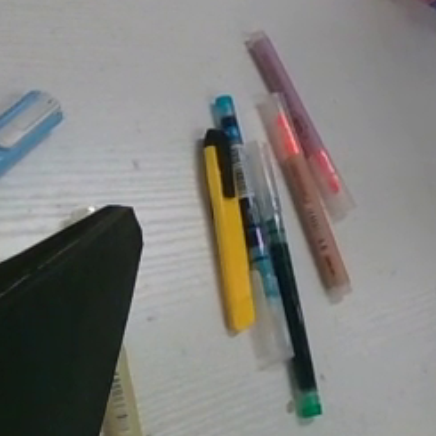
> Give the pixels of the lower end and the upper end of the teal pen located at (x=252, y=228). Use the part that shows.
(x=281, y=365) and (x=225, y=95)
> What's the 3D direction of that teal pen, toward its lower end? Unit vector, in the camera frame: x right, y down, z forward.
x=0.19, y=0.95, z=-0.23
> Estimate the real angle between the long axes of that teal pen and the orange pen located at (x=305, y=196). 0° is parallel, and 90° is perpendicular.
8 degrees
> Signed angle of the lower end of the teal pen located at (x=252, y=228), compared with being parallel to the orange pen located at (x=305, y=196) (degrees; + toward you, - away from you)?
-1
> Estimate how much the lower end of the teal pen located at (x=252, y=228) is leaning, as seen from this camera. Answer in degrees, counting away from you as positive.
-13
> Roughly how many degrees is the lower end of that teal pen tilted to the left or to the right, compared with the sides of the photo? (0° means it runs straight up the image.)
12 degrees right
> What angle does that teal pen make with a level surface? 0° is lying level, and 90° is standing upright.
3 degrees
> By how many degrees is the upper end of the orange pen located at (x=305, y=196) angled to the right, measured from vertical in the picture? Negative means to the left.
-21
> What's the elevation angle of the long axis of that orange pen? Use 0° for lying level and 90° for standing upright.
2 degrees
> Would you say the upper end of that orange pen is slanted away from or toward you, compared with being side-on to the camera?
away
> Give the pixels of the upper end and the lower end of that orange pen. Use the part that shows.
(x=267, y=96) and (x=344, y=296)
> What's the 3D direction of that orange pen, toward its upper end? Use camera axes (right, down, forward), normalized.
x=-0.32, y=-0.91, z=0.25
